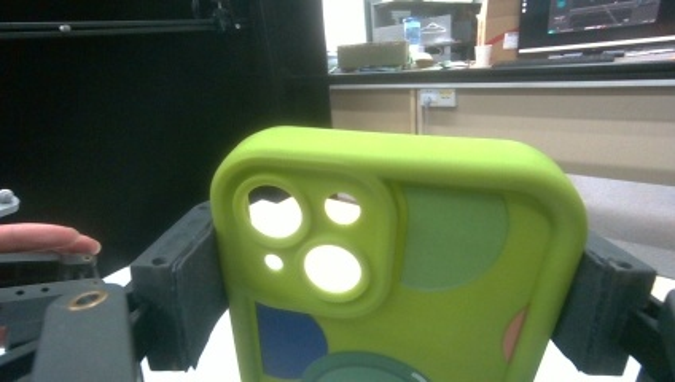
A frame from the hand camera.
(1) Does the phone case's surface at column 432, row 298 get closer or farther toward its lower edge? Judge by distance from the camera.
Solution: farther
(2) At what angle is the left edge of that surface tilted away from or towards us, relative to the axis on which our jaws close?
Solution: away by 9 degrees
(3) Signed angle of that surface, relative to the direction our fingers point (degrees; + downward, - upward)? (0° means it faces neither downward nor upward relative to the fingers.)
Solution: 2
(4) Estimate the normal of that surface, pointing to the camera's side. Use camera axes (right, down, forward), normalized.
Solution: [-0.16, 0.32, -0.94]
